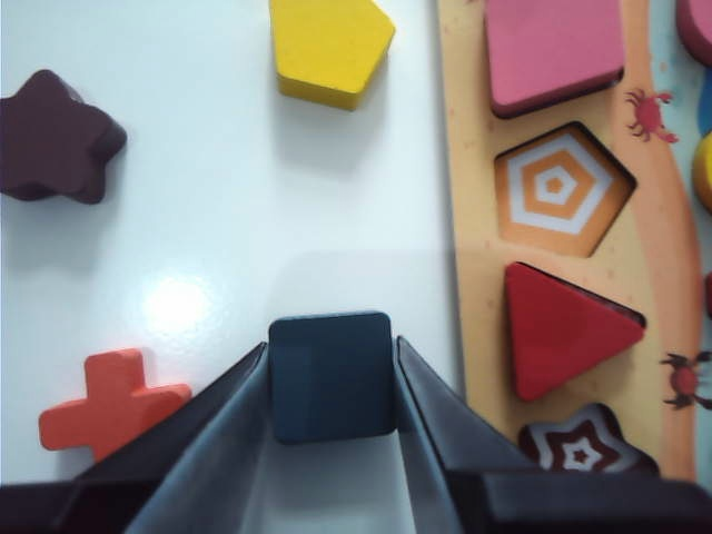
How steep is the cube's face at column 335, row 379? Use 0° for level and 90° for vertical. 4 degrees.
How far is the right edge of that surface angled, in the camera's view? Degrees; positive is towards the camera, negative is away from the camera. 2
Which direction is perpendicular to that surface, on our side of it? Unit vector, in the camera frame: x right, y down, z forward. x=0.01, y=-0.05, z=-1.00
